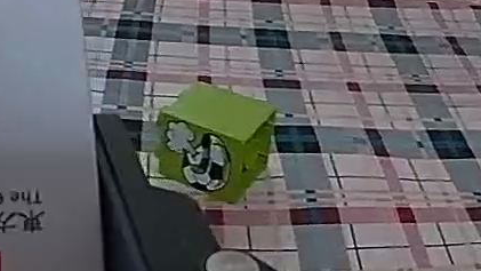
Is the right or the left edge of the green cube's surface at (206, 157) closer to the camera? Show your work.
Normal (right, down, forward): x=-0.43, y=0.43, z=-0.79
Result: right

